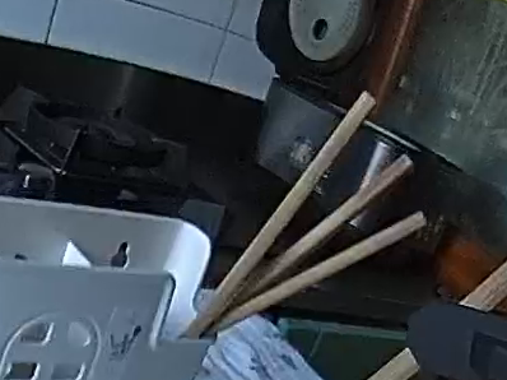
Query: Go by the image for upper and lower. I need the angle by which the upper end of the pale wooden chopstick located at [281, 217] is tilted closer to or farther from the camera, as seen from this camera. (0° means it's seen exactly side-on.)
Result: Closer by 10°
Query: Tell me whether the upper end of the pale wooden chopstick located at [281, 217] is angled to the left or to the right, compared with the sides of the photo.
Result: Right
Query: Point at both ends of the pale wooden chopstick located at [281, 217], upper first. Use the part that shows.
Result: [369, 94] and [189, 340]
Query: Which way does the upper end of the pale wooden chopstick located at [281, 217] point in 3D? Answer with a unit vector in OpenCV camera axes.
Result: [0.59, -0.79, -0.16]
